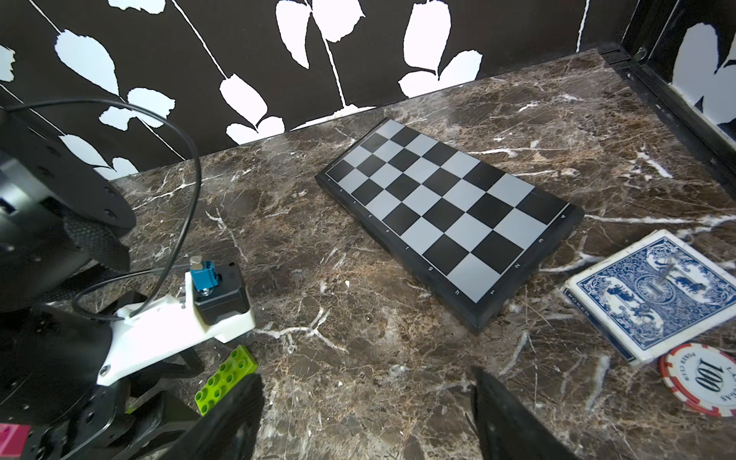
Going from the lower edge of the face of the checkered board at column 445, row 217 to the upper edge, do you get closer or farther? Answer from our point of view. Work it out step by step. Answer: Normal (right, down, forward): x=-0.28, y=-0.57, z=-0.78
Result: farther
